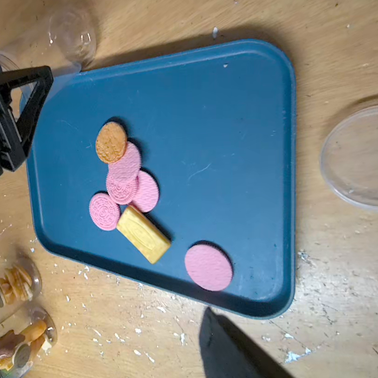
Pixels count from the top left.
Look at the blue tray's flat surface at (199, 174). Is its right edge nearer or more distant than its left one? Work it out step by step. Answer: Normal (right, down, forward): x=-0.35, y=0.24, z=-0.90
Result: Nearer
